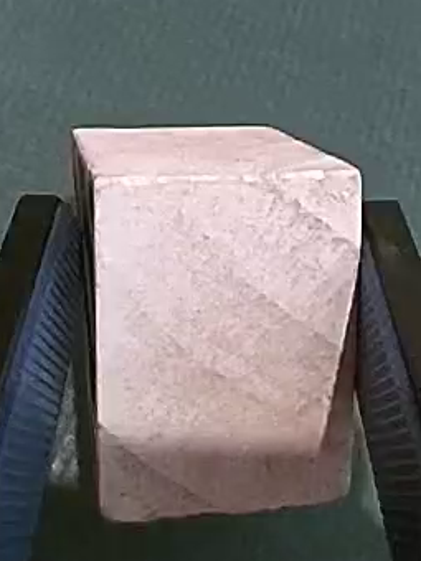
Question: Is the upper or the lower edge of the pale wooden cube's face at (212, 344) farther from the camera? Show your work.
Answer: Normal (right, down, forward): (0.14, 0.38, -0.92)
Result: Lower

